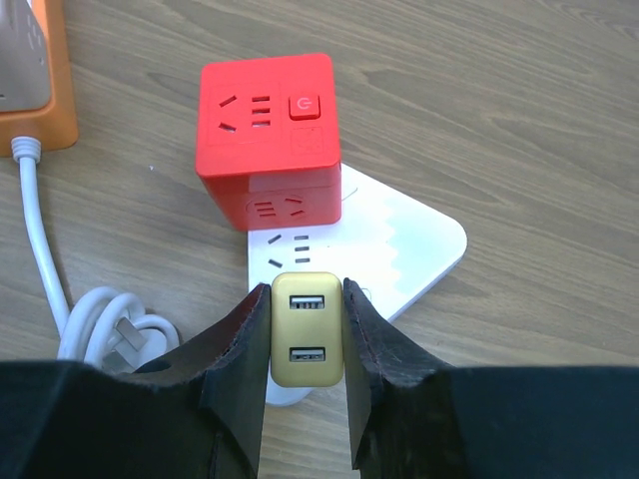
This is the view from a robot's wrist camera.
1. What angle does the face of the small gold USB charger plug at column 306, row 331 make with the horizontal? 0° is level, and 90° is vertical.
8°
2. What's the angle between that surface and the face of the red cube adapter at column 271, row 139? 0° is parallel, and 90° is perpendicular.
10°
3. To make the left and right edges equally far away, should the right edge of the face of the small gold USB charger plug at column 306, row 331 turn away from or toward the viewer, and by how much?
turn it 6° toward the viewer
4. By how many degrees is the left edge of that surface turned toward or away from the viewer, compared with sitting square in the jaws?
9° toward
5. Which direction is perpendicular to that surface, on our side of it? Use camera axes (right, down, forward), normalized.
(0.14, -0.21, -0.97)
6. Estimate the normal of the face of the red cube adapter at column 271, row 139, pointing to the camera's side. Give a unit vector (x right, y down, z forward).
(0.05, -0.36, -0.93)
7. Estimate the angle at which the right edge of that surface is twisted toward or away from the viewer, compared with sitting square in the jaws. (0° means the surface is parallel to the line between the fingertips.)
4° away
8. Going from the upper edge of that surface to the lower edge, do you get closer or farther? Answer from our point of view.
closer
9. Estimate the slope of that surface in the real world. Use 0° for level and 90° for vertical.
6°
